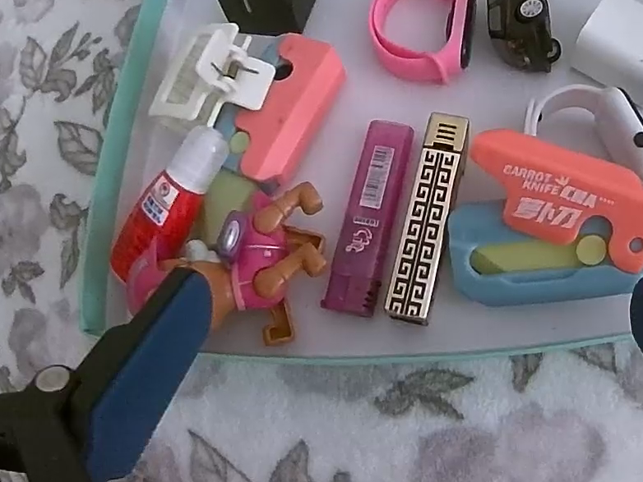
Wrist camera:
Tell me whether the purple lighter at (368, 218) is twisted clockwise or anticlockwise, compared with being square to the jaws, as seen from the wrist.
clockwise
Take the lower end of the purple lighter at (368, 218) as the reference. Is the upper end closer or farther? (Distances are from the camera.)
farther
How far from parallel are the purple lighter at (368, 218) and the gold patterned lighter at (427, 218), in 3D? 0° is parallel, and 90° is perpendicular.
2°
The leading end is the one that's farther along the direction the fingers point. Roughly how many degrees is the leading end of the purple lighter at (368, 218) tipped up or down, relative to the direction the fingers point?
49° up
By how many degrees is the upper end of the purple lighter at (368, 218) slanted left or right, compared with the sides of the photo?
14° right
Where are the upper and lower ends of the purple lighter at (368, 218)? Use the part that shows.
(392, 121) and (345, 315)
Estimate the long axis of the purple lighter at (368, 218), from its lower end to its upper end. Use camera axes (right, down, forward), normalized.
(0.25, -0.95, 0.19)
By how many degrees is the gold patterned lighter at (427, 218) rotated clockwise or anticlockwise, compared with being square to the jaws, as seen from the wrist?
17° clockwise
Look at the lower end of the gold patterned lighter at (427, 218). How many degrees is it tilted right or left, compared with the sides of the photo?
13° left
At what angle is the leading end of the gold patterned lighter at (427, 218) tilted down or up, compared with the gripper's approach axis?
49° up
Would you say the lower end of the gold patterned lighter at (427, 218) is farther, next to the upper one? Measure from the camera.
nope
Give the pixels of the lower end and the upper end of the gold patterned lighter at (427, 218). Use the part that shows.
(402, 322) and (451, 114)
